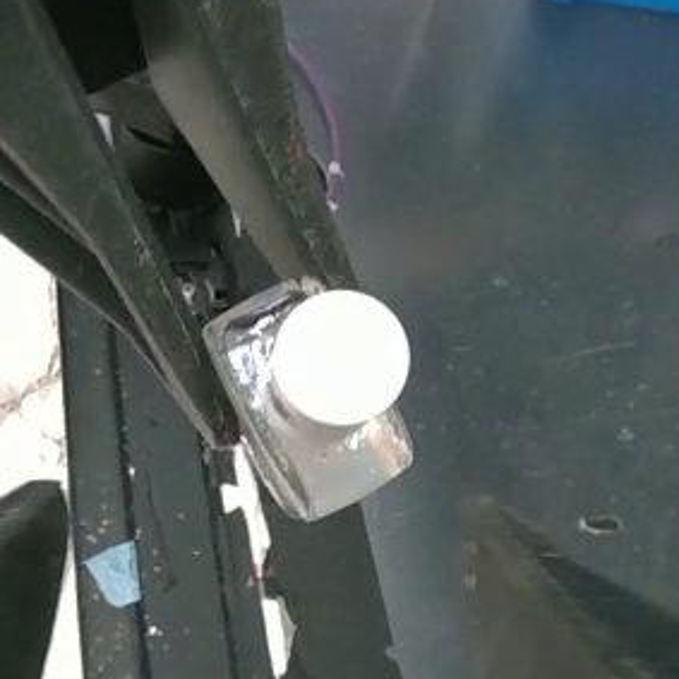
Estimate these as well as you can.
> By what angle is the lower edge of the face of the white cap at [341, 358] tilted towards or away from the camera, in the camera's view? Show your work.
Normal (right, down, forward): [0.09, -0.14, -0.99]
Result: 7 deg towards.
